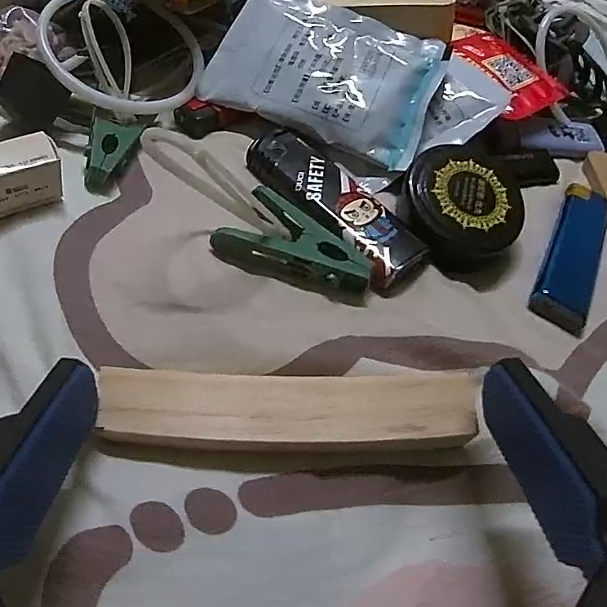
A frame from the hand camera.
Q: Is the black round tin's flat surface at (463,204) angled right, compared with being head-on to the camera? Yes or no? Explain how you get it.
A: Normal (right, down, forward): (0.09, -0.35, -0.93)
Result: Yes.
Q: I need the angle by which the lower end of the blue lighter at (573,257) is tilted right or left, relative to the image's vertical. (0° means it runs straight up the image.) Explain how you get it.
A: Ends: lower (551,326); upper (590,187)
Result: Left by 16°.
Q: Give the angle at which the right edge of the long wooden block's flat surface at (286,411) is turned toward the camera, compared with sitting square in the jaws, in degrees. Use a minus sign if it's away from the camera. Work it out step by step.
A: Normal (right, down, forward): (0.09, -0.53, -0.84)
Line between the fingertips: (1.00, 0.00, 0.05)
Result: -2
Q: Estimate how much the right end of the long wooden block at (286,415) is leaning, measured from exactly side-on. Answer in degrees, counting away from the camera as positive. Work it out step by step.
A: Ends: right (477,408); left (96,403)
Axis, left to right (right, down, forward): (1.00, 0.02, 0.09)
Result: 4
